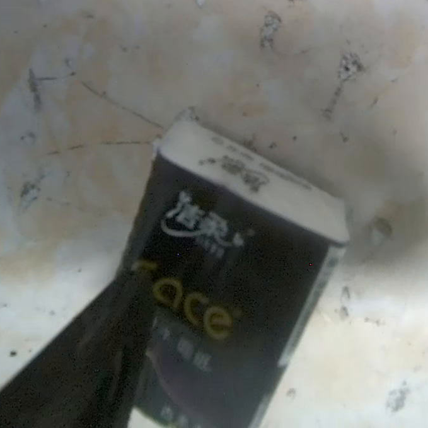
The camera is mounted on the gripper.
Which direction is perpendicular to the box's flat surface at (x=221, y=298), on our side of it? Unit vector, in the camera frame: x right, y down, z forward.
[-0.31, 0.46, -0.83]
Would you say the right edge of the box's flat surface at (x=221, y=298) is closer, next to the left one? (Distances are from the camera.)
Yes.
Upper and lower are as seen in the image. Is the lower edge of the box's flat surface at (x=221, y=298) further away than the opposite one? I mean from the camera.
Yes.
